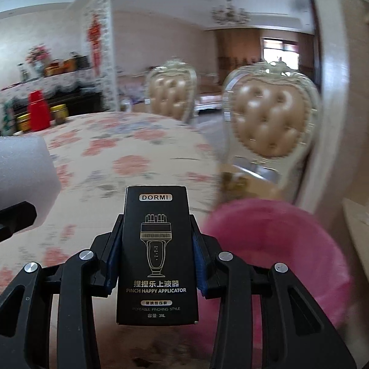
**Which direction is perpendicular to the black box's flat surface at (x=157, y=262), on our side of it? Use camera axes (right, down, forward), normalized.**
x=0.07, y=-0.61, z=-0.79

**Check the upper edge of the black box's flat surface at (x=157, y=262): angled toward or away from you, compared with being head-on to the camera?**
Away.

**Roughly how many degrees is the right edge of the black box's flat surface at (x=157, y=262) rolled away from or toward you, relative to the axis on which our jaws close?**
3 degrees toward.

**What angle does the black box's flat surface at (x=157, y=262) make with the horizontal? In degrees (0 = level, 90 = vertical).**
19 degrees.

